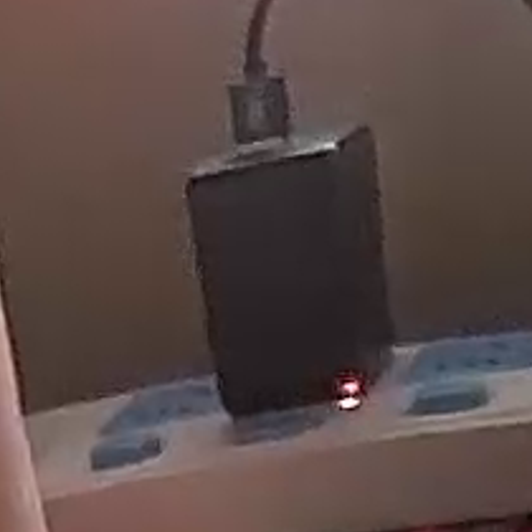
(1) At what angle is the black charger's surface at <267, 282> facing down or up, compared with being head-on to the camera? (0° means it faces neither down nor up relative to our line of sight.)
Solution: 12 degrees down
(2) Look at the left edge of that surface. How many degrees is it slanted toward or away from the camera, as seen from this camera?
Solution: 3 degrees away from the camera
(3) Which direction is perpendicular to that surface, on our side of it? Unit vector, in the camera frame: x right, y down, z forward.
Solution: x=-0.06, y=0.20, z=-0.98
